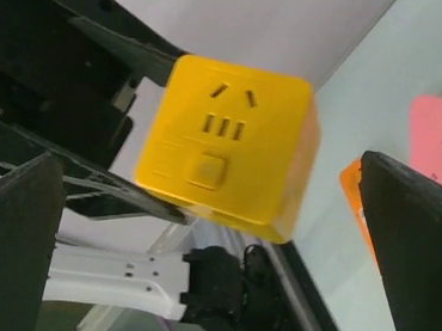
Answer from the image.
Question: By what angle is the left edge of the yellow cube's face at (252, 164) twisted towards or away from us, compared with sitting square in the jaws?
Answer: 14° away

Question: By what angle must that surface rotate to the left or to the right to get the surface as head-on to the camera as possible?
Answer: Turn it 11° right

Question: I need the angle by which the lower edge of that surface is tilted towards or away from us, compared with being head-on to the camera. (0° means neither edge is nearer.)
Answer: 14° towards

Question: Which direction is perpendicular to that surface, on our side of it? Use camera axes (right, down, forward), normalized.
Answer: x=-0.24, y=-0.24, z=-0.94

